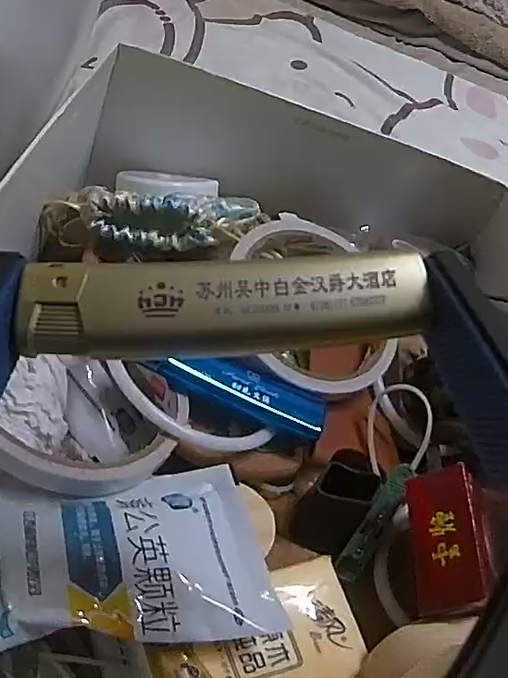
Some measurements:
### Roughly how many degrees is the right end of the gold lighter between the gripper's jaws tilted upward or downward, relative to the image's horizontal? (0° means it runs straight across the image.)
2° up

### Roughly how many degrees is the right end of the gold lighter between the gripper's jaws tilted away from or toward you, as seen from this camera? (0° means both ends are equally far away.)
2° away

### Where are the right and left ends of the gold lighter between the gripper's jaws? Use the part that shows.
(429, 291) and (15, 309)

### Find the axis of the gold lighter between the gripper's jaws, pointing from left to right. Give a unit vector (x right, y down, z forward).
[1.00, -0.05, 0.08]

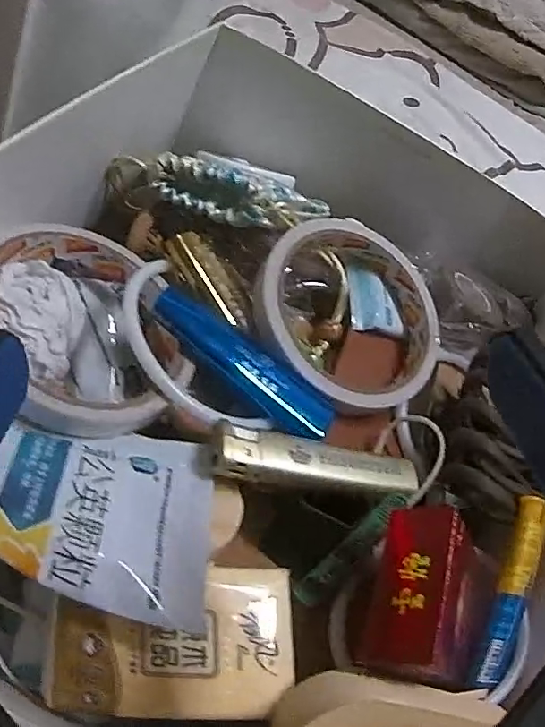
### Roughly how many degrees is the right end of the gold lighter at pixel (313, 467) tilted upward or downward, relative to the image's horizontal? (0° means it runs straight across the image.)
9° down

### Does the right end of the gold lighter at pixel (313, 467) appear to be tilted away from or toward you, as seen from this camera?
away

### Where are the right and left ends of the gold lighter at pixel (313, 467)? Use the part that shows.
(419, 480) and (209, 446)

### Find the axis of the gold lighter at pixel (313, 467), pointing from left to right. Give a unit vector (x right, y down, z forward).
[0.87, 0.25, 0.41]

